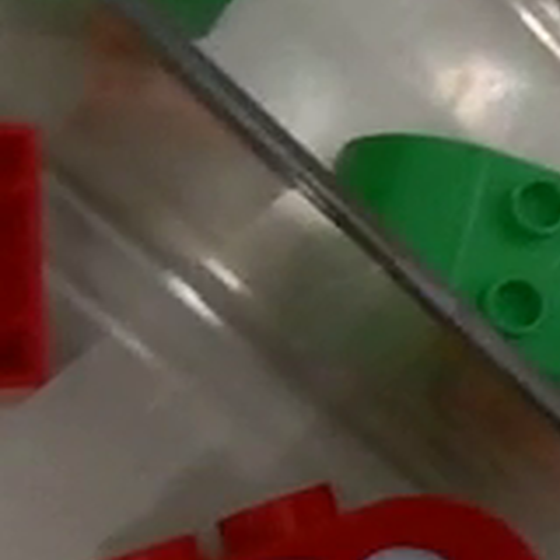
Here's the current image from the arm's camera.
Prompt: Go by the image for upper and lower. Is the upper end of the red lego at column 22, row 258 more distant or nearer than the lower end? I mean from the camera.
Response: more distant

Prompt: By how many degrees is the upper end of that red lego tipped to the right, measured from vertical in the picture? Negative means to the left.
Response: -2

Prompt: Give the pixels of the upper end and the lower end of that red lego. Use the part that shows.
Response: column 18, row 124 and column 25, row 393

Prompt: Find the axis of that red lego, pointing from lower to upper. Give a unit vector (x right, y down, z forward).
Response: x=-0.04, y=-0.99, z=0.13

